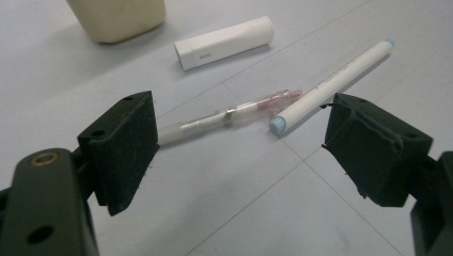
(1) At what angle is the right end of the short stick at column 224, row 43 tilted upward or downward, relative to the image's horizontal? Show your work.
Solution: Ends: right column 273, row 28; left column 178, row 57
Result: 17 degrees up.
